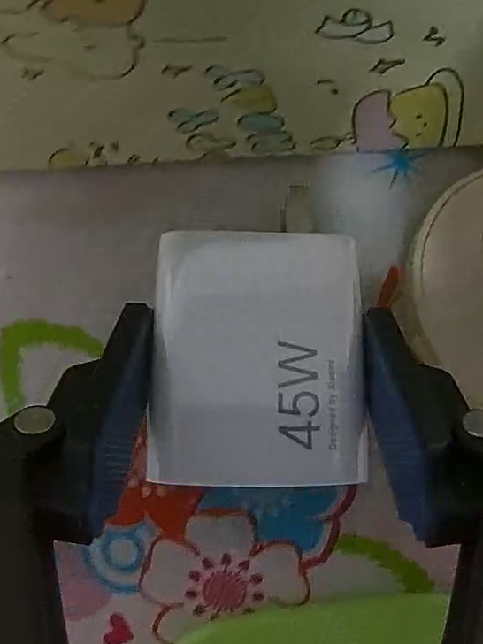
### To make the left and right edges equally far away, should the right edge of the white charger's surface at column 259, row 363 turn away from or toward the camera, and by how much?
Turn it 1° away from the camera

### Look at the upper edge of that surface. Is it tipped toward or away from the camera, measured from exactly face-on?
Away

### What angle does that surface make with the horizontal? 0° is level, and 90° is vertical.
4°

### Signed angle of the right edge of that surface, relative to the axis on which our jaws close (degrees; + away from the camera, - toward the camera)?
-2

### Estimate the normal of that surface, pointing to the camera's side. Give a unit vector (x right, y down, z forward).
(-0.05, -0.23, -0.97)

